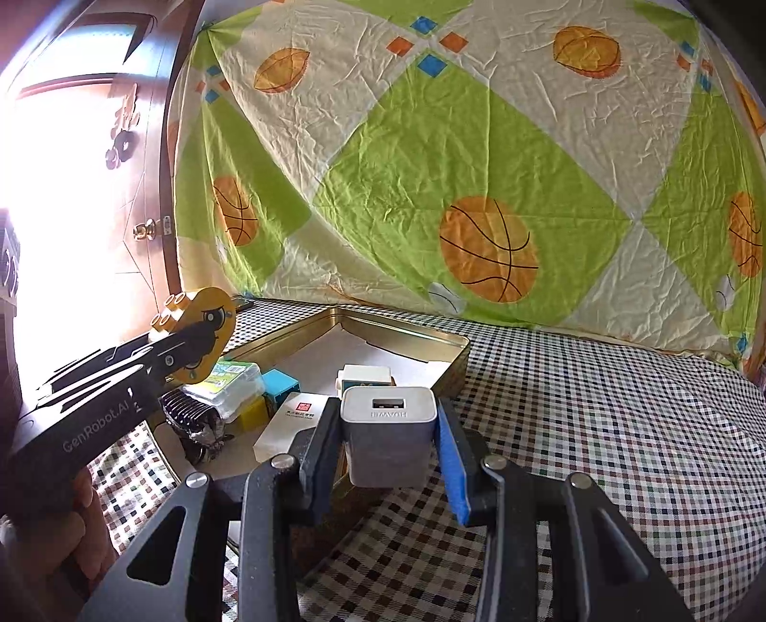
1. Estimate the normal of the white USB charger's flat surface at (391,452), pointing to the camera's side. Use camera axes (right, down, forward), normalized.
[0.00, 0.39, -0.92]
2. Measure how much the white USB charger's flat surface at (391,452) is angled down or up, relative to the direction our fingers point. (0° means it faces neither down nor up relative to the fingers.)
11° down
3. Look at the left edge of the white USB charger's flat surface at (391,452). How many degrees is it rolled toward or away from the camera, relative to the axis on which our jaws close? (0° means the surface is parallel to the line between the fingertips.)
0°
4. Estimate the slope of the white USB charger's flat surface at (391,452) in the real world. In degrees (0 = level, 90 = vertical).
87°
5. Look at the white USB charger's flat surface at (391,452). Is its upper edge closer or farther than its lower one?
Closer
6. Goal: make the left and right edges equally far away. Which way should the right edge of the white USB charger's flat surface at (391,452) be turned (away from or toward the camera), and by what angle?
Turn it 2° toward the camera
